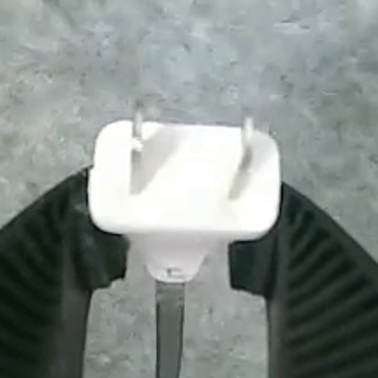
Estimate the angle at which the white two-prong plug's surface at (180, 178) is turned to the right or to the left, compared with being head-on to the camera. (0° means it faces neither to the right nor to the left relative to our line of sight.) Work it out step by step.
Normal (right, down, forward): (-0.02, -0.35, -0.93)
Result: 2 degrees to the left
